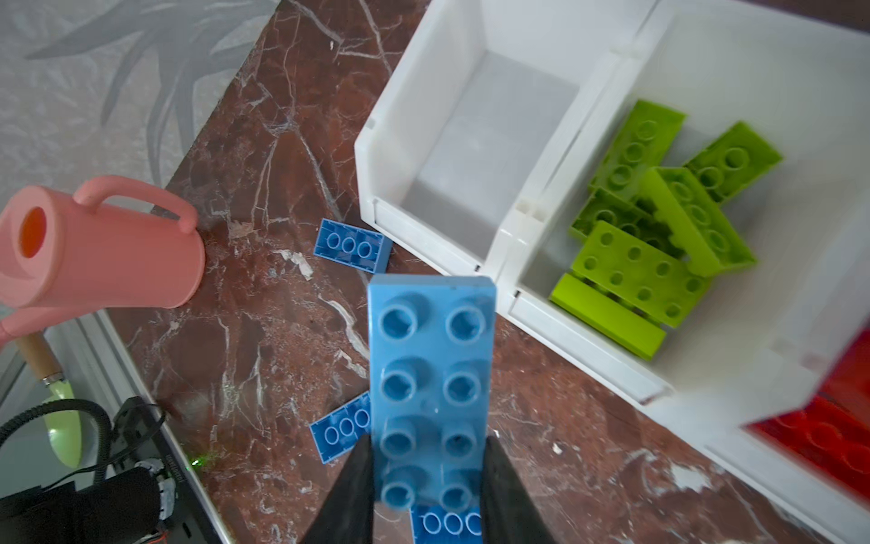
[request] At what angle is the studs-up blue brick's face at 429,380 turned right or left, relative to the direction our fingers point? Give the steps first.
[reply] Normal (right, down, forward): x=-0.02, y=0.18, z=-0.98
Fingers: x=-0.04, y=-0.44, z=0.89
Result: 4° left
